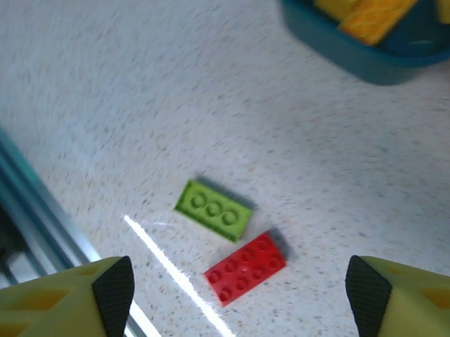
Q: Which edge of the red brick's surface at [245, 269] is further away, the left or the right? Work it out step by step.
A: Normal (right, down, forward): (-0.22, -0.18, -0.96)
Result: Left
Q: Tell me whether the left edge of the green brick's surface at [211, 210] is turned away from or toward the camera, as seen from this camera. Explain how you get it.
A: Normal (right, down, forward): (-0.20, -0.18, -0.96)
Result: Away
